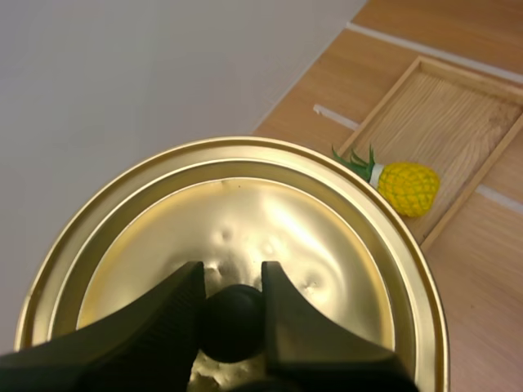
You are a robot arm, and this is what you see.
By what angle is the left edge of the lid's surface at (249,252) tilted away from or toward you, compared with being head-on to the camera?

Away by 4°.

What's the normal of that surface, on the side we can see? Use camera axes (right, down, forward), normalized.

(-0.03, -0.23, -0.97)

